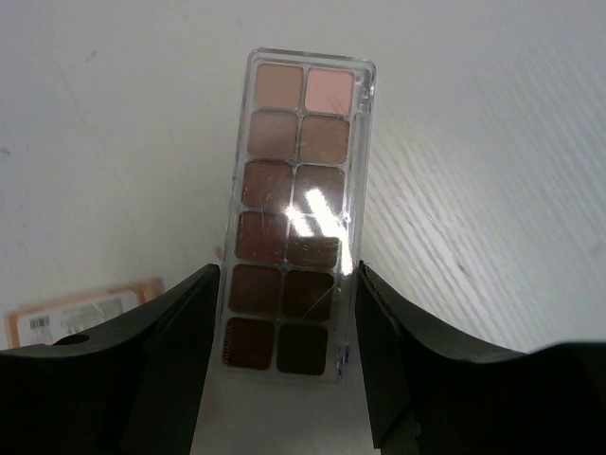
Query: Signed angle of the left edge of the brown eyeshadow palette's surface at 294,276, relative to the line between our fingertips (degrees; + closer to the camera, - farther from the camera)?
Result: -4
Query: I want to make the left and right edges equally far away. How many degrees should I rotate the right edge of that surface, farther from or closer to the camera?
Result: turn it 6° farther from the camera
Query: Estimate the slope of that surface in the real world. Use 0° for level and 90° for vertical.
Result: 4°
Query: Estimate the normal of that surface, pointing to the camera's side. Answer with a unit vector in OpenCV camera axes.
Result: x=-0.07, y=-0.10, z=-0.99
